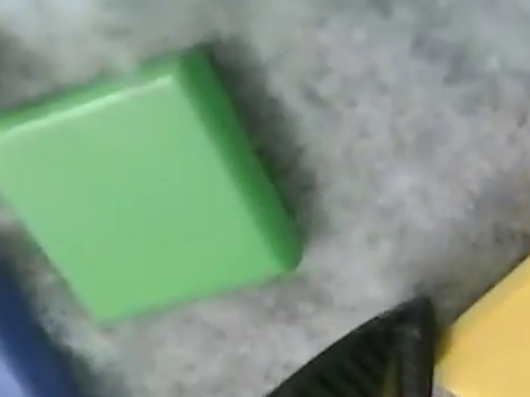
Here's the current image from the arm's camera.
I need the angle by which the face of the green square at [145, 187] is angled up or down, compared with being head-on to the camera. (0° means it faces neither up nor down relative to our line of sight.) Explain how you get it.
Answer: Normal (right, down, forward): x=-0.29, y=0.47, z=-0.83
Result: down by 30 degrees
